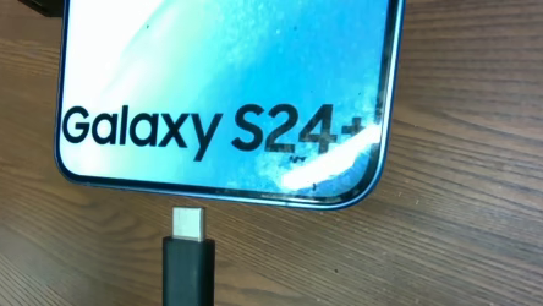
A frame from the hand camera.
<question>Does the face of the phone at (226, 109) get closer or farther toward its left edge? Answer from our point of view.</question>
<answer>Farther</answer>
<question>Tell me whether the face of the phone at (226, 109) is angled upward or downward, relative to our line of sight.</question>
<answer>Up</answer>
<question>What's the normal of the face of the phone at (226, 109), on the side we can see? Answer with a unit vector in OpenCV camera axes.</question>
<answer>x=-0.19, y=-0.13, z=-0.97</answer>
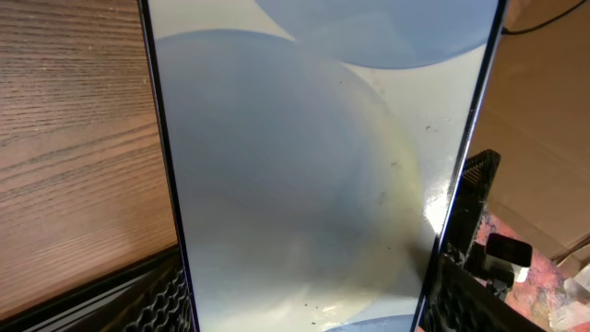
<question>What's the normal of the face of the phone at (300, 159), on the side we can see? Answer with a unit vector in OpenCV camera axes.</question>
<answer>x=0.02, y=0.39, z=-0.92</answer>
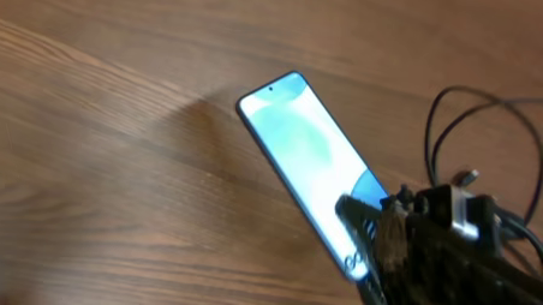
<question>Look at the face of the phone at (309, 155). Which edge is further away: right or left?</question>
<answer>Right</answer>
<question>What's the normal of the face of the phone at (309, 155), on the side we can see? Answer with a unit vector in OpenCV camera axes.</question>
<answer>x=0.46, y=-0.26, z=-0.85</answer>
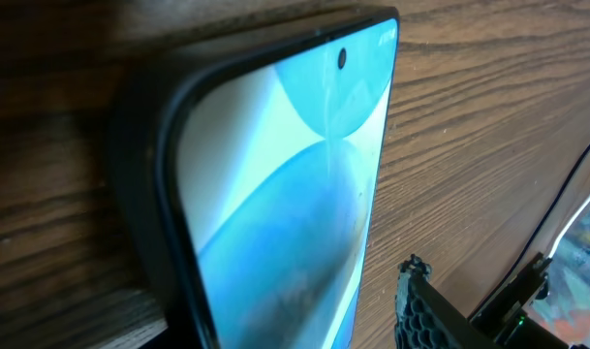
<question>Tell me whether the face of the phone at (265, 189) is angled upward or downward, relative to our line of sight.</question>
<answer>Down</answer>
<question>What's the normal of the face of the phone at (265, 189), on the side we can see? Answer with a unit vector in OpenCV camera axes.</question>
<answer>x=0.70, y=0.35, z=-0.62</answer>
